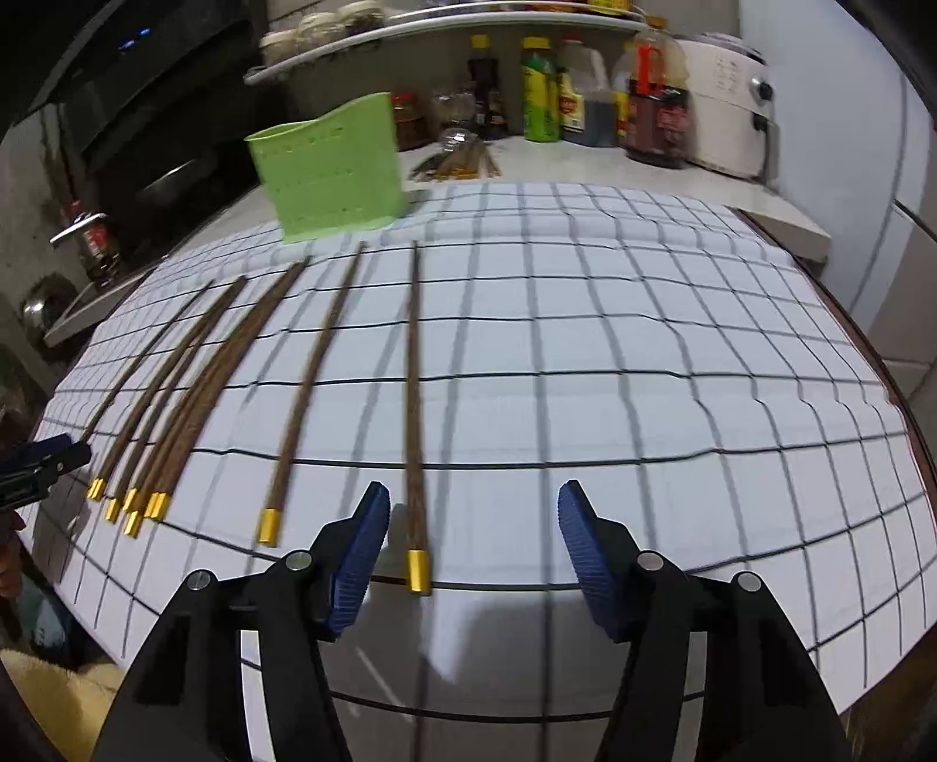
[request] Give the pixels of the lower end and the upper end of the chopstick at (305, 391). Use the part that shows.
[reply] (266, 545) and (364, 243)
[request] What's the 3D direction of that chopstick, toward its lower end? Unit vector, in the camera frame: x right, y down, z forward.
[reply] [0.03, 0.73, -0.68]
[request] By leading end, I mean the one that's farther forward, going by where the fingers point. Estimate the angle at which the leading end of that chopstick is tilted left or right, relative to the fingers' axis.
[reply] Left by 3°.
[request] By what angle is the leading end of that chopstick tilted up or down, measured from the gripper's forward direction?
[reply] Up by 35°.
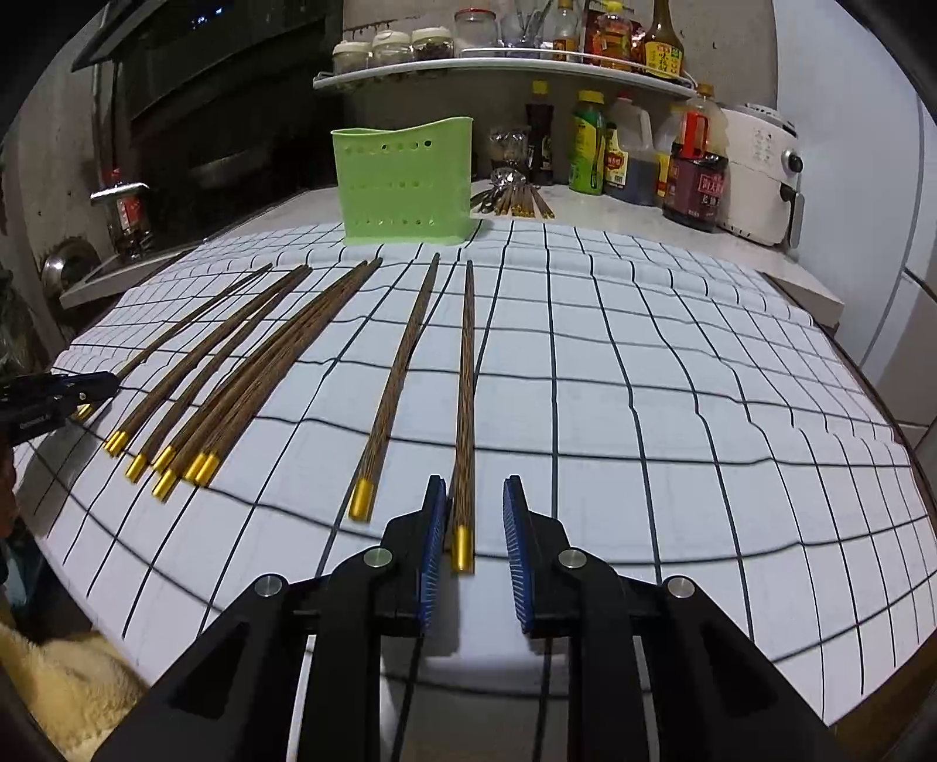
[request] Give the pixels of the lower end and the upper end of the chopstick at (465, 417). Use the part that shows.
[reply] (462, 573) and (470, 260)
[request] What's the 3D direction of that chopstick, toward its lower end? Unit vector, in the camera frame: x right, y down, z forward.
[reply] [-0.01, 0.64, -0.77]
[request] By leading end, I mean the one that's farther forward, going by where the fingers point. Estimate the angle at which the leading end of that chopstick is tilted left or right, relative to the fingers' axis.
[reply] 0°.
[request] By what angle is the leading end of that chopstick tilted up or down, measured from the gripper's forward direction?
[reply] Up by 28°.
